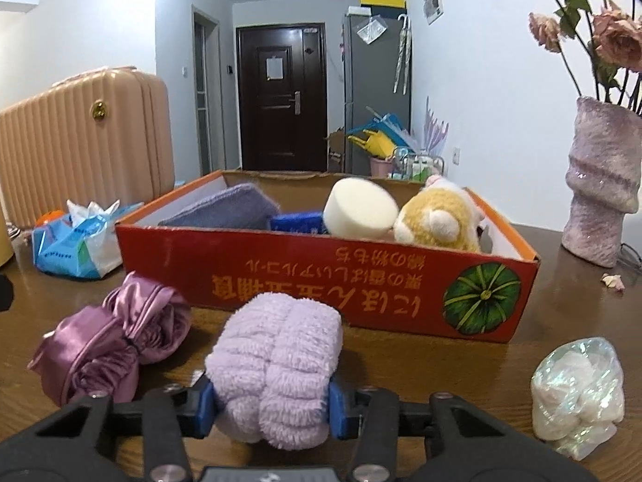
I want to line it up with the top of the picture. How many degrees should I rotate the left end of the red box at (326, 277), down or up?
Turn it 8° down

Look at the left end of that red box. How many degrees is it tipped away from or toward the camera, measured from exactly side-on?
6° away from the camera

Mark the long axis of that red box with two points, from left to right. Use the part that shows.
(113, 250) and (536, 310)

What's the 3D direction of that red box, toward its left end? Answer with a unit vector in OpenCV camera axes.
x=-0.99, y=-0.12, z=0.10

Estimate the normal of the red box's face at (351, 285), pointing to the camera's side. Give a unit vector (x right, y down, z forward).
x=-0.14, y=0.41, z=-0.90

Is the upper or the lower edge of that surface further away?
The lower edge

